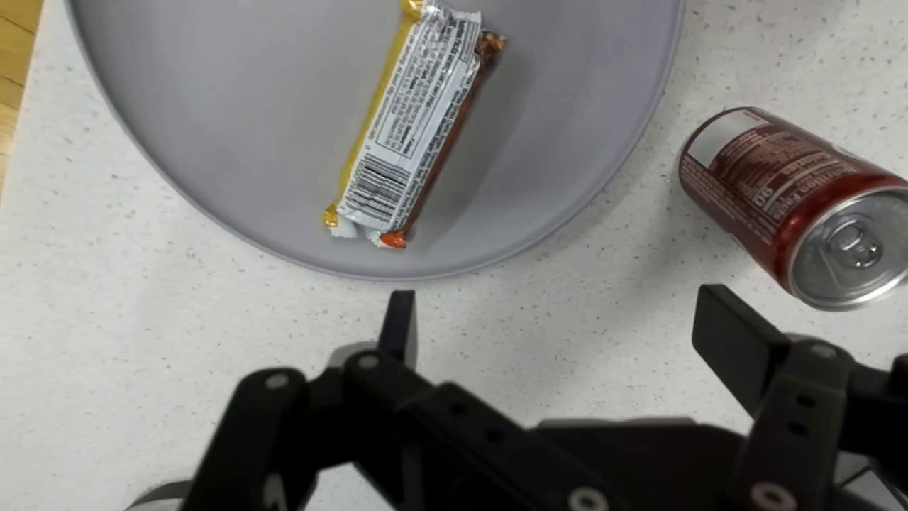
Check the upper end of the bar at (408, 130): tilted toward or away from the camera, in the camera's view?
Toward.
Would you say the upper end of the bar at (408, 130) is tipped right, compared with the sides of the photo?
Yep.
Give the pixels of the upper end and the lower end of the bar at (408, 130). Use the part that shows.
(460, 2) and (360, 247)
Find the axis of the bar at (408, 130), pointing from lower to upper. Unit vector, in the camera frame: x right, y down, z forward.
[0.40, -0.78, -0.47]
